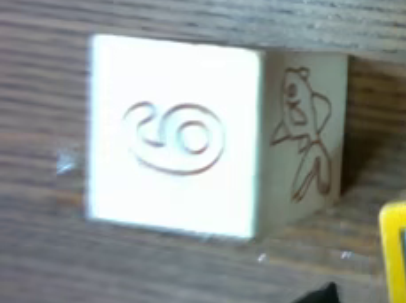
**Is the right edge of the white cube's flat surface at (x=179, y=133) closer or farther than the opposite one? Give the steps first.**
Normal (right, down, forward): x=-0.59, y=0.14, z=-0.80
Result: closer

